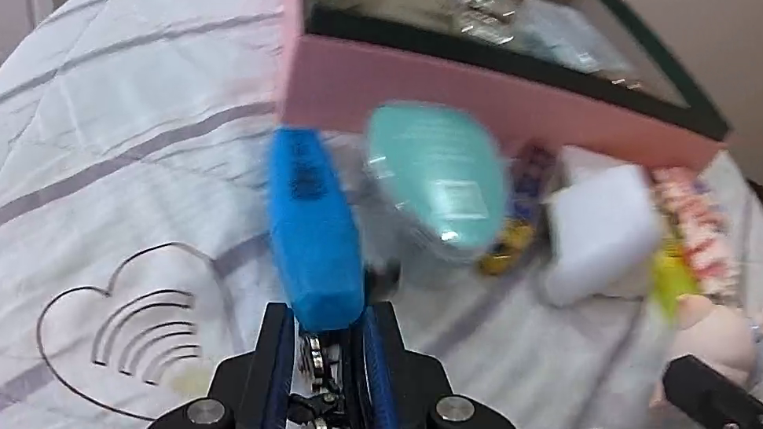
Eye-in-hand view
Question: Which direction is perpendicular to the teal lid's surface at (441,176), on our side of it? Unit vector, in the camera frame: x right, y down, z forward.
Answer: (0.30, -0.56, -0.77)

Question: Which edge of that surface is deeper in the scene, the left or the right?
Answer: the right edge

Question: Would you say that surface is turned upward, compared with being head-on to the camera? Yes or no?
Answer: yes

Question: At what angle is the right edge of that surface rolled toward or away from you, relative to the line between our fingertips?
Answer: 11 degrees away from me

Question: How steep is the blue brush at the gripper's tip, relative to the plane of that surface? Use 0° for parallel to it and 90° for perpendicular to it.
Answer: 17 degrees

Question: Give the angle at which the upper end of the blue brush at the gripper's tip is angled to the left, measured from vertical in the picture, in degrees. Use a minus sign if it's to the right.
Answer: 13

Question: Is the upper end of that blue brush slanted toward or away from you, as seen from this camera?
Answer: away from me

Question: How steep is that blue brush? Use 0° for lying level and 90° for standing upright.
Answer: 13 degrees

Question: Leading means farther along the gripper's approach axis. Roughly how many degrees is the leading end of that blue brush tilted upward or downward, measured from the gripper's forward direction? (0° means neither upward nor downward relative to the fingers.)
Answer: 22 degrees upward

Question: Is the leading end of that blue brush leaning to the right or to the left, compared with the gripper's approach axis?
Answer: to the left

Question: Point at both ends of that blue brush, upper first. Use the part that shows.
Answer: (288,125) and (336,330)

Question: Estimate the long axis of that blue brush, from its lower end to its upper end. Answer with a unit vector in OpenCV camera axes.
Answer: (-0.26, -0.63, 0.73)

